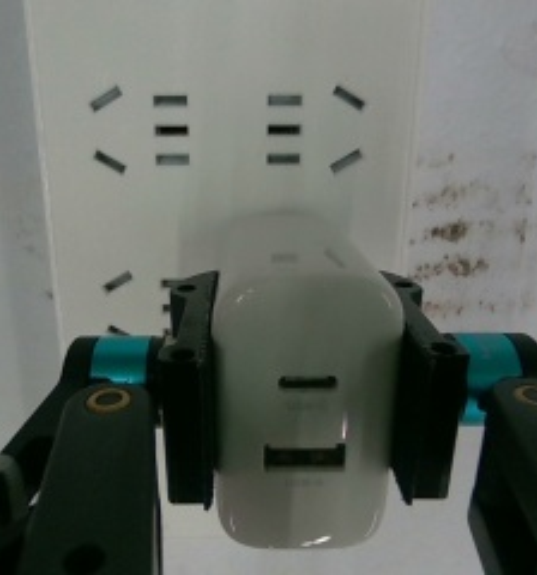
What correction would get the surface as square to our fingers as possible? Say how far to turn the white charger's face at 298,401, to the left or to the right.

0 deg

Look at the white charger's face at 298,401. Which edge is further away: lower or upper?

lower

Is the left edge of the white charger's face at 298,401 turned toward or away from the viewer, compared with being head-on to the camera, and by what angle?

7 deg toward

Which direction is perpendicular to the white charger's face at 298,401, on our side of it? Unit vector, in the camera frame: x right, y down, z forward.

x=0.06, y=0.27, z=-0.96

